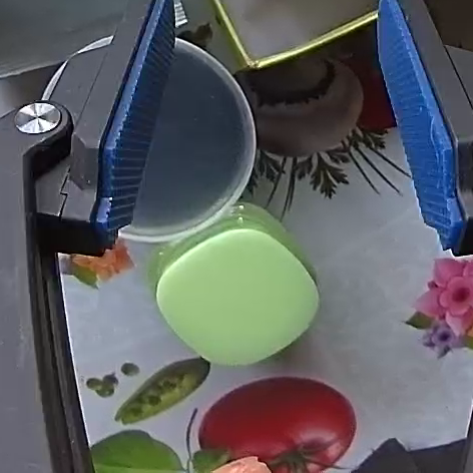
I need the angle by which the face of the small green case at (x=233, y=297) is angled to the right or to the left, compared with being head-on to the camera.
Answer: right by 4 deg
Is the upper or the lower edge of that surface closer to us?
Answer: upper
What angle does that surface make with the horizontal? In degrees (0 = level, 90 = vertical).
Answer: 1 deg
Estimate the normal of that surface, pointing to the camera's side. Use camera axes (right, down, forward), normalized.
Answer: (0.07, 0.21, -0.98)
